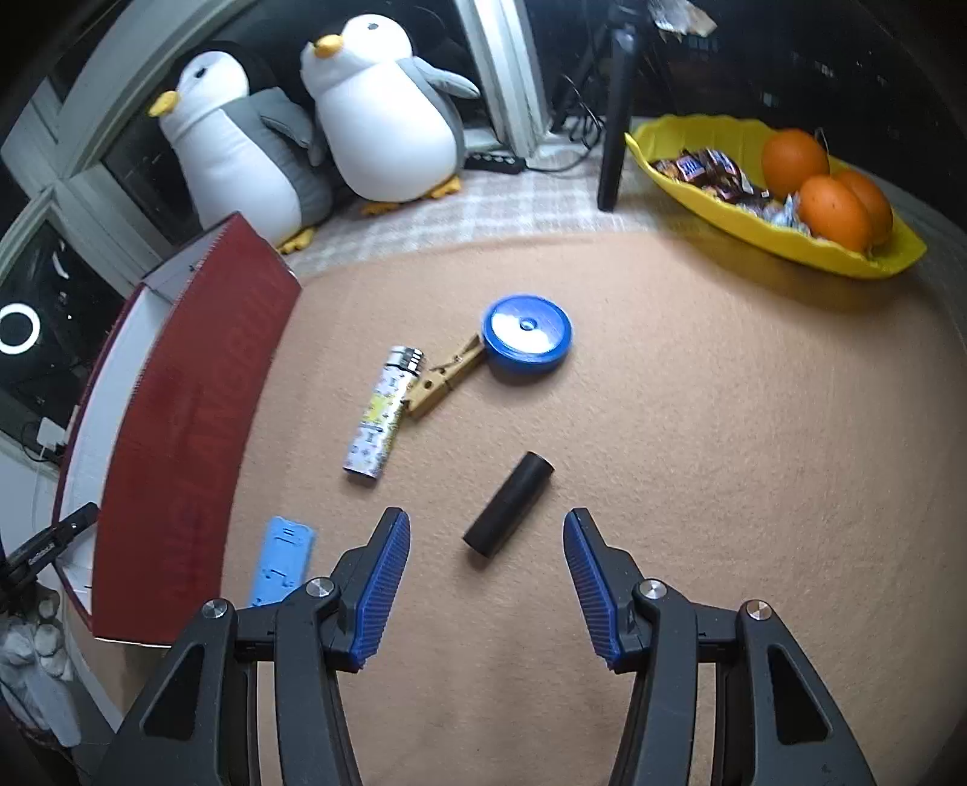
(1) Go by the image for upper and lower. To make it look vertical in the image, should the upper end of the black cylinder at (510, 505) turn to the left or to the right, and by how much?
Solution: Turn it left by 35 degrees
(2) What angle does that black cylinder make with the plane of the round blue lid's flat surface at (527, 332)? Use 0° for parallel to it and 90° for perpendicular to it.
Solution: 8 degrees
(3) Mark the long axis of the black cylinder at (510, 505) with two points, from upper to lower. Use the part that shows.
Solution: (543, 458) and (477, 551)
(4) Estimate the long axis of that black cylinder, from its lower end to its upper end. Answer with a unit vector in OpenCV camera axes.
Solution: (0.58, -0.77, 0.26)
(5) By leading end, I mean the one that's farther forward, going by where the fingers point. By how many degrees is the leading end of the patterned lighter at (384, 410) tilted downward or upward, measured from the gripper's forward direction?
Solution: Up by 54 degrees
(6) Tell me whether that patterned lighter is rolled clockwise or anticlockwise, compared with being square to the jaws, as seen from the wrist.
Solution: Clockwise
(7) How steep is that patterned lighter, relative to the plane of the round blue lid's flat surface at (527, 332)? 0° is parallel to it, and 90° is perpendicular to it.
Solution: 3 degrees
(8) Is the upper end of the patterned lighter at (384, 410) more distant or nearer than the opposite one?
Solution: More distant
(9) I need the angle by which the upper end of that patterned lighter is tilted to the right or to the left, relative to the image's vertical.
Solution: Right by 21 degrees
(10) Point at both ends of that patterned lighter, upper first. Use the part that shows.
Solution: (409, 345) and (361, 475)
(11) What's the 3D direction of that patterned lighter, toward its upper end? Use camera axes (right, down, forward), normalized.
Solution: (0.25, -0.87, 0.42)
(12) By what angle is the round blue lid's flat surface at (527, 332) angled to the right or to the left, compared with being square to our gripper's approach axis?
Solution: Left by 1 degree
